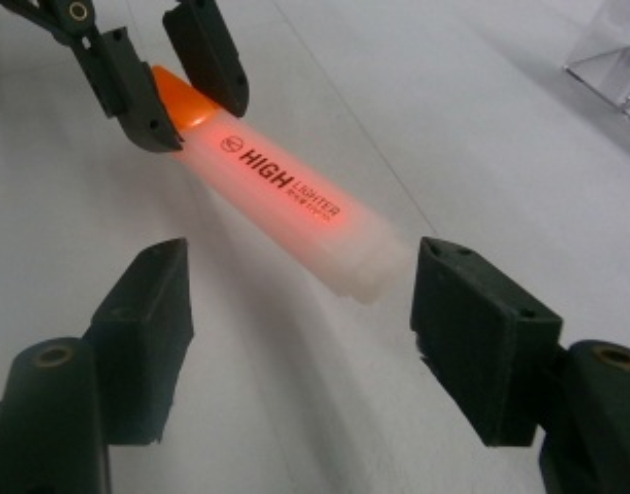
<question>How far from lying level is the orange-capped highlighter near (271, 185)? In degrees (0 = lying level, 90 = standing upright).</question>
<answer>0 degrees</answer>
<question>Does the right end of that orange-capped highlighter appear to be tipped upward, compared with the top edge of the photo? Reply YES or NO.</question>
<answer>NO</answer>
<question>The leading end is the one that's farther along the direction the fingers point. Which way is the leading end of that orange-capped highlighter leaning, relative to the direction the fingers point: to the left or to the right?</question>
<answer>left</answer>
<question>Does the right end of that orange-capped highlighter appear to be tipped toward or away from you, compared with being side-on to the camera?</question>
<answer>toward</answer>
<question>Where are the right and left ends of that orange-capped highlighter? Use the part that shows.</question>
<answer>(392, 286) and (144, 80)</answer>
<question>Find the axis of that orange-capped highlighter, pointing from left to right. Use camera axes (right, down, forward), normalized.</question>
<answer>[0.70, 0.62, -0.35]</answer>
